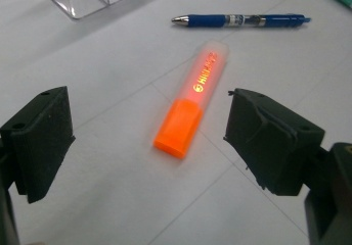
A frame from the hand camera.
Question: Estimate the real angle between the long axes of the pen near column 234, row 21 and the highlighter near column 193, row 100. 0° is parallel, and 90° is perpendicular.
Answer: 59°.

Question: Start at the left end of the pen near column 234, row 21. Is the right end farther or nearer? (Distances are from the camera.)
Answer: Farther.

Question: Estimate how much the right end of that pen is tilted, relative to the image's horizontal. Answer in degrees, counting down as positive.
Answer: 0

